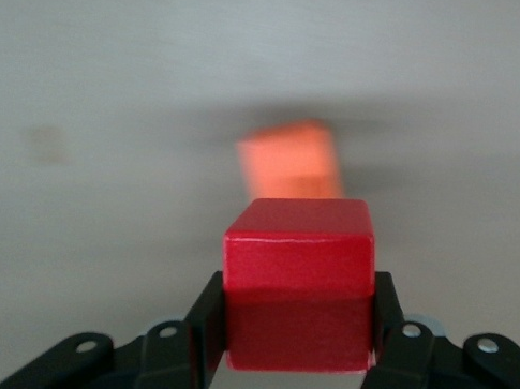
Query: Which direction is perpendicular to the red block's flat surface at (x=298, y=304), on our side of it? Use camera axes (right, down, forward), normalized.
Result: (-0.21, 0.18, -0.96)
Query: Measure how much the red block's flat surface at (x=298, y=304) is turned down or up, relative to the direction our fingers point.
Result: Up by 2°
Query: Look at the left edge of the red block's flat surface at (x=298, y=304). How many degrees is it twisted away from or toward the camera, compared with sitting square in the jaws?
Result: Away by 3°
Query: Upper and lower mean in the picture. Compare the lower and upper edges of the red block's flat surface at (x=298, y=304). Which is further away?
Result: Lower
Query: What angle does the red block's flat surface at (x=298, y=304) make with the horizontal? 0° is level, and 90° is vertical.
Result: 11°
